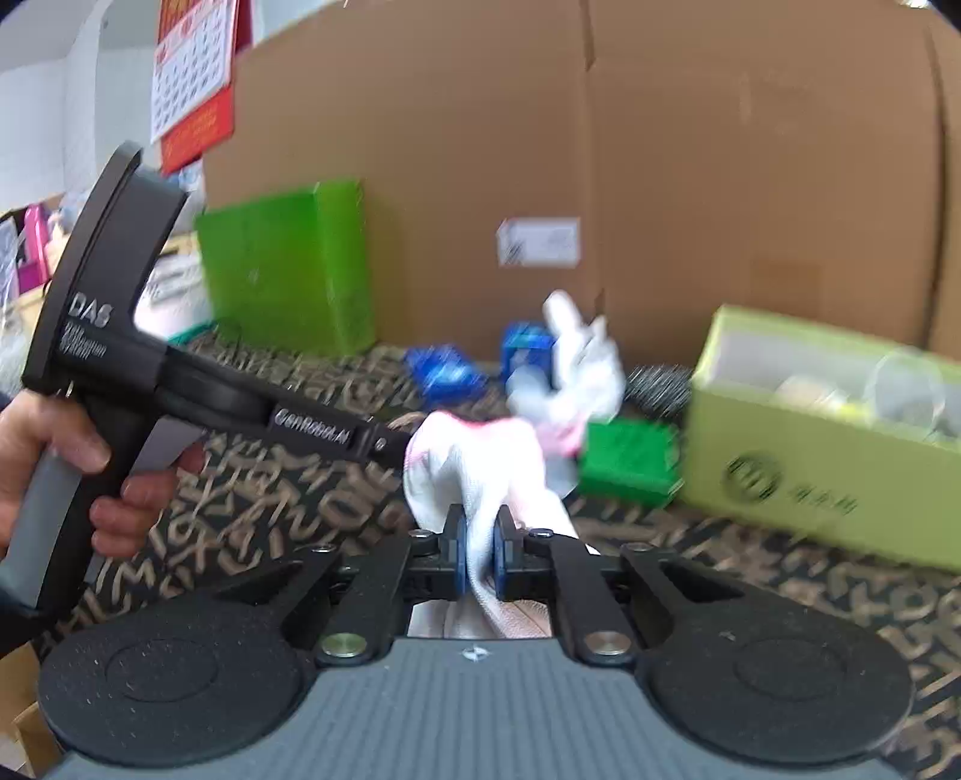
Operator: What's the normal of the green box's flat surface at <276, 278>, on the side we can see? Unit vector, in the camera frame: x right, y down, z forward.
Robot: [-0.42, 0.45, -0.79]
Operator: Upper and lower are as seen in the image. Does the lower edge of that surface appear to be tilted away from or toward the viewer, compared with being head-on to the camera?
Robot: away
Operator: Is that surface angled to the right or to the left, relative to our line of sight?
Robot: left
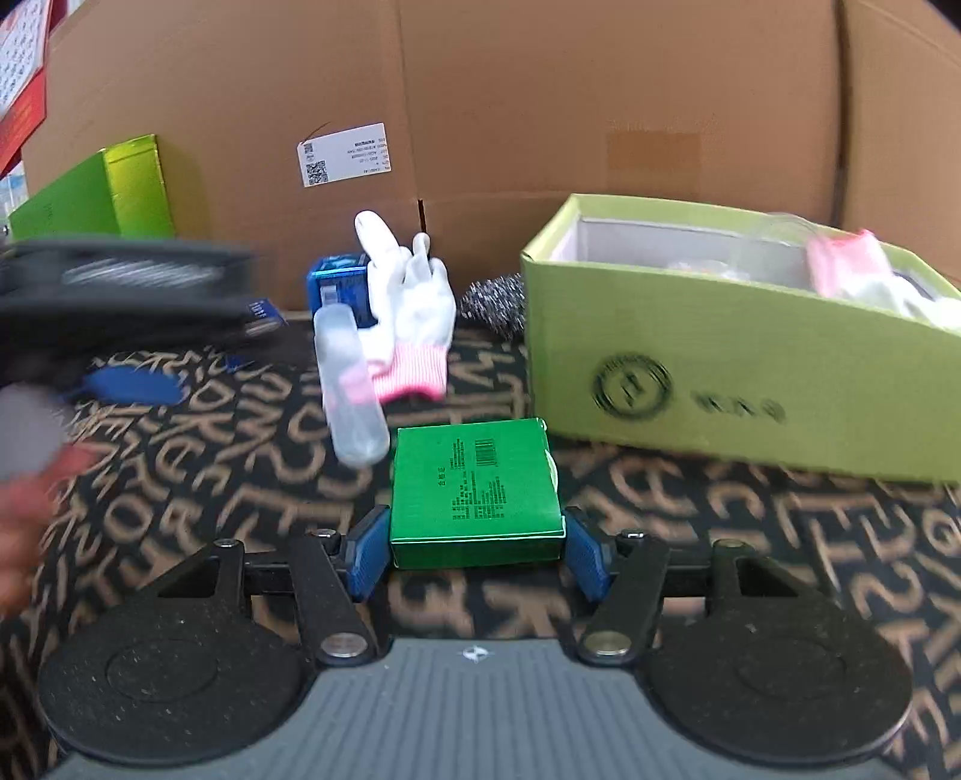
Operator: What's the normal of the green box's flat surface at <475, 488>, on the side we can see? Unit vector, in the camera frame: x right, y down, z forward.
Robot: [-0.07, -0.77, -0.64]
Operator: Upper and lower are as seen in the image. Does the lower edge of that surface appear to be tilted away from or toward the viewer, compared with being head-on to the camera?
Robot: toward
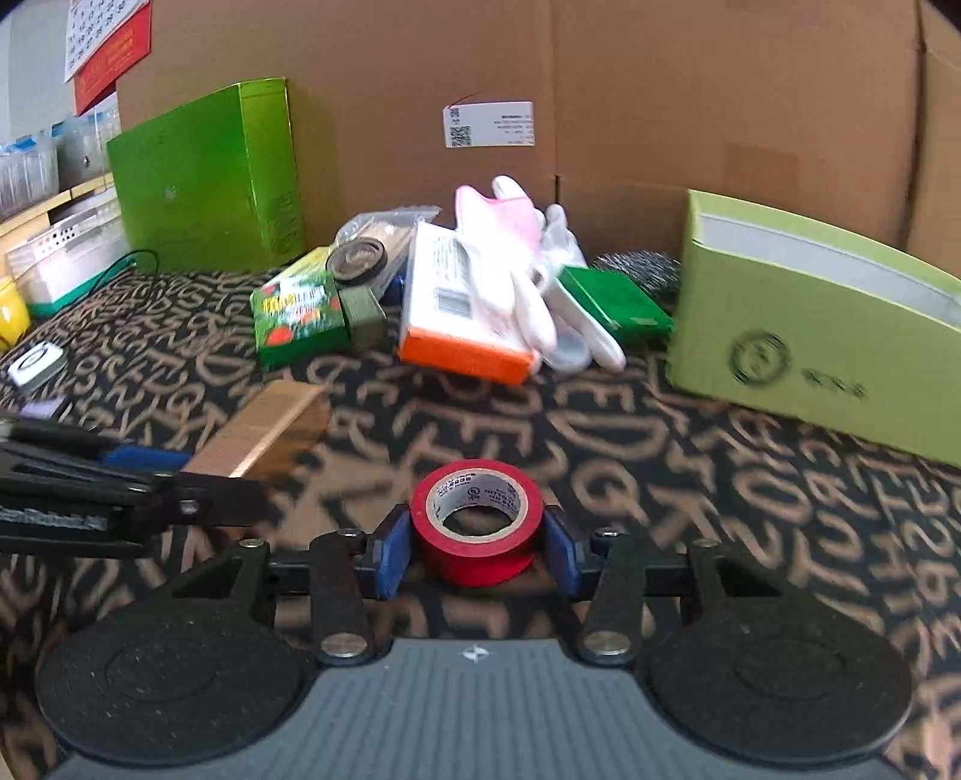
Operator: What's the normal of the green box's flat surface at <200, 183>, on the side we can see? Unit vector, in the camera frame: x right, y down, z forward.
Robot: [-0.28, 0.59, -0.76]
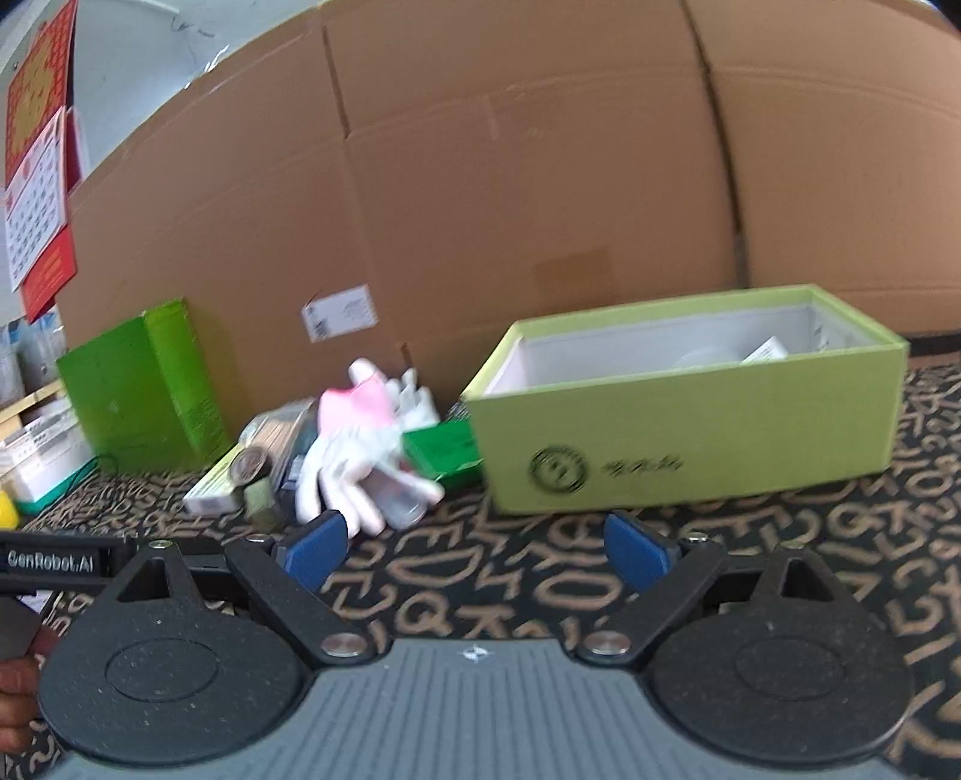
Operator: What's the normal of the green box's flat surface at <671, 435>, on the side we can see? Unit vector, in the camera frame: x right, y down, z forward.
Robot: [-0.25, 0.43, -0.87]
